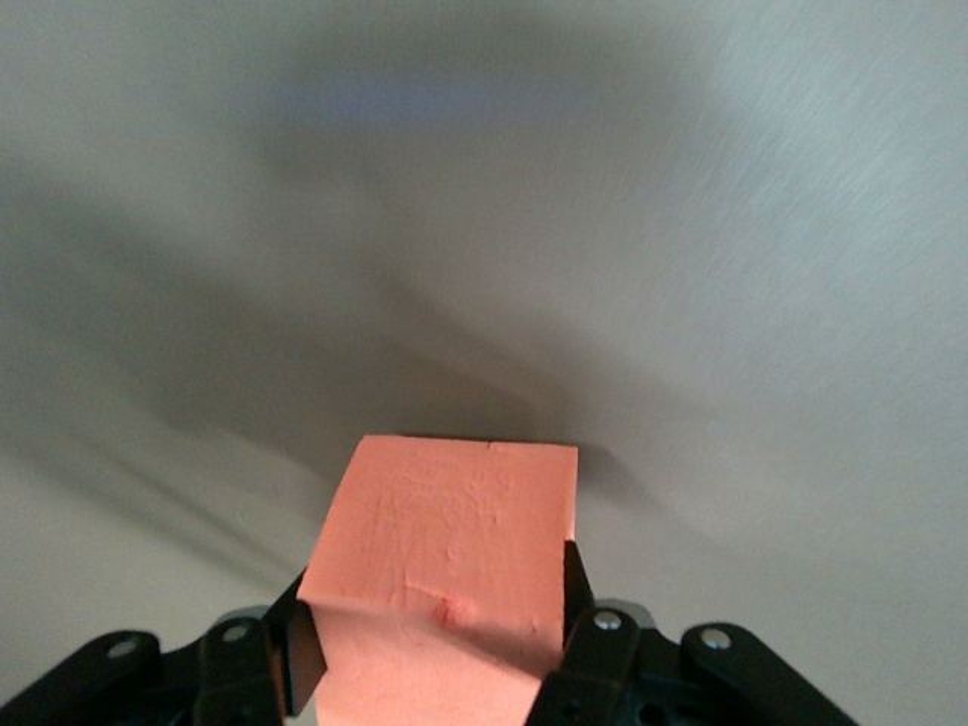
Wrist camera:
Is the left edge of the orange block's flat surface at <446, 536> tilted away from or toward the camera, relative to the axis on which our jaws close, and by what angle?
0 degrees

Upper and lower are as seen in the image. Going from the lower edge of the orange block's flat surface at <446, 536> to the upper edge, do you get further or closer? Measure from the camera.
further

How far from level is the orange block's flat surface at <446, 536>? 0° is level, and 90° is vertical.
84 degrees

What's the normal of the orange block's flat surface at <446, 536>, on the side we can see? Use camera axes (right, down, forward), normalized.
(-0.02, -0.86, -0.51)

